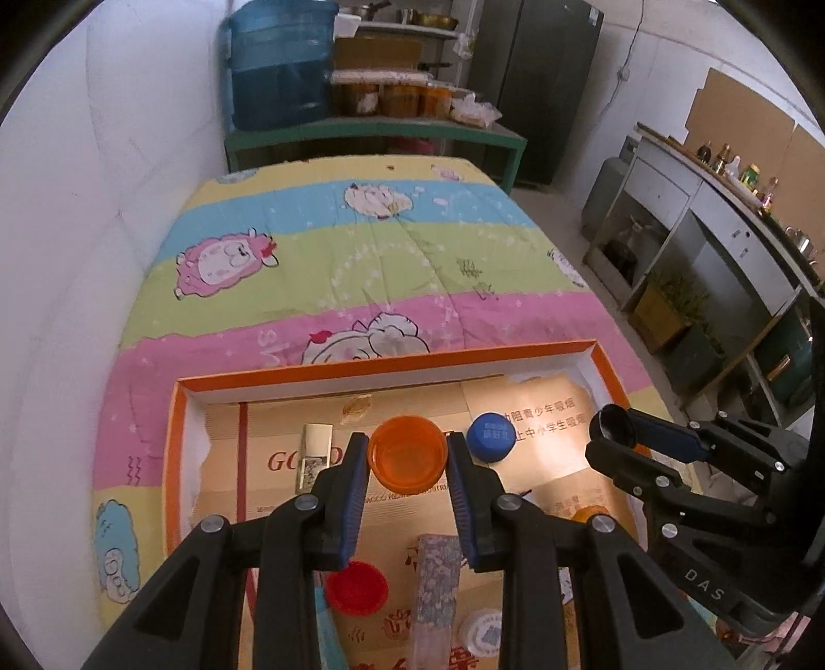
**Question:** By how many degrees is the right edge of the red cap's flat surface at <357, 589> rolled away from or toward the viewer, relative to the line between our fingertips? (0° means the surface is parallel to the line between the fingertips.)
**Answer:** away from the viewer by 10 degrees

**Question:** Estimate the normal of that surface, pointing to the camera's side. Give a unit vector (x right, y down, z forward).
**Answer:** (0.19, -0.47, -0.86)

